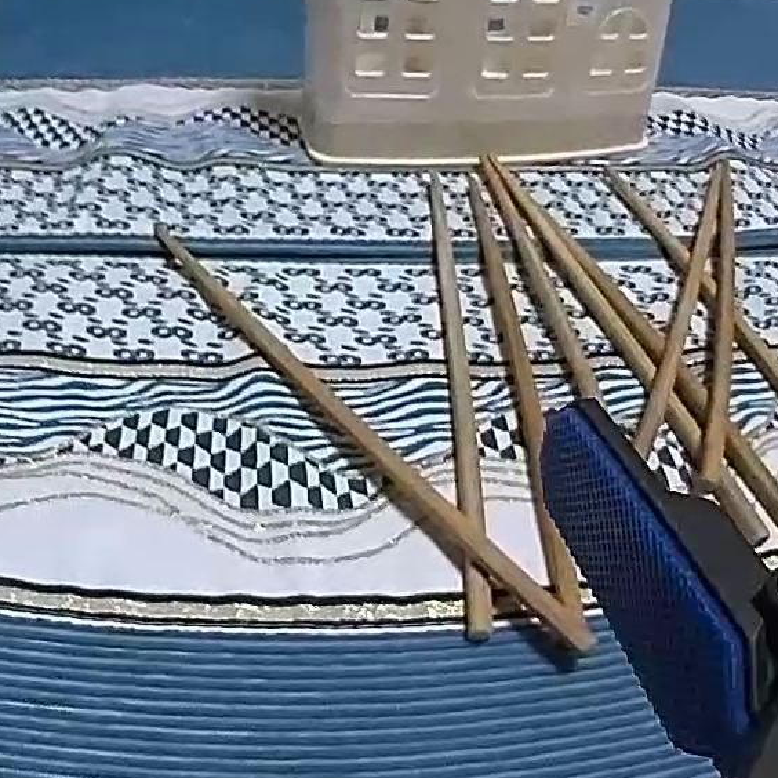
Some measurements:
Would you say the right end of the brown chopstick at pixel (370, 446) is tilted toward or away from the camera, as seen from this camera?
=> Toward
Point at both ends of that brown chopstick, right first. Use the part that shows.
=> (587, 651) and (155, 232)
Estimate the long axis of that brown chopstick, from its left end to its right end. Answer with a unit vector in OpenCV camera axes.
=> [0.65, 0.59, -0.47]
